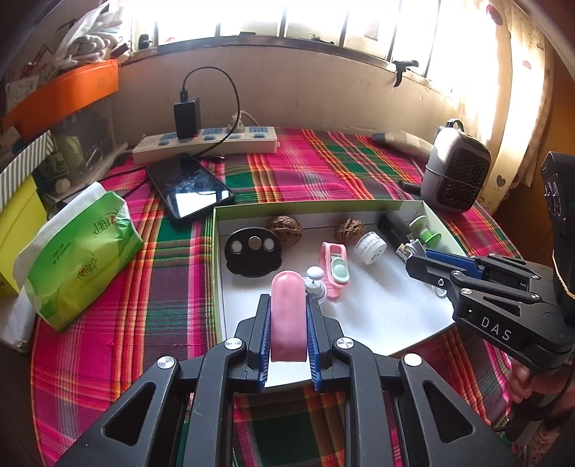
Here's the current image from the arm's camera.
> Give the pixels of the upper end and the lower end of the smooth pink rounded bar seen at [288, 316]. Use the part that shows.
[287, 270] and [290, 362]
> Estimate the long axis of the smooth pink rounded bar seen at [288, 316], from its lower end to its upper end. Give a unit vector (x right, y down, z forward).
[-0.03, -0.83, 0.56]
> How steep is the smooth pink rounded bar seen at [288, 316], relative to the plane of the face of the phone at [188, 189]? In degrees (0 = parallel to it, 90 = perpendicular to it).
10 deg
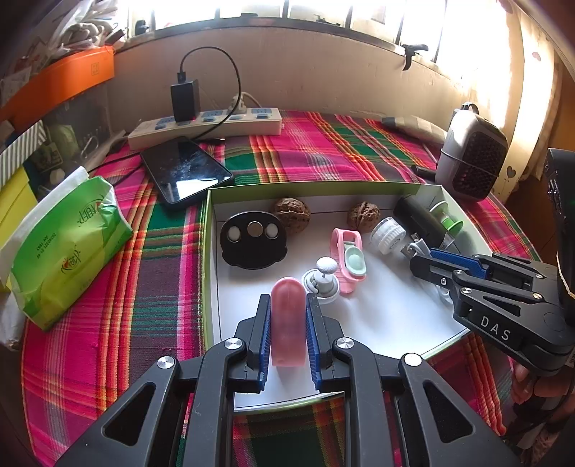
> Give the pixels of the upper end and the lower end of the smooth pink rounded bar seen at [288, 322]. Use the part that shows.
[287, 277] and [288, 366]
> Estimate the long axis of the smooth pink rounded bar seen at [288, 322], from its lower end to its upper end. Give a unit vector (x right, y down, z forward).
[-0.01, -0.93, 0.36]
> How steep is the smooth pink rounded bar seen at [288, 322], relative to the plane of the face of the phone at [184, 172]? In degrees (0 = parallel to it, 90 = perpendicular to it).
20 deg
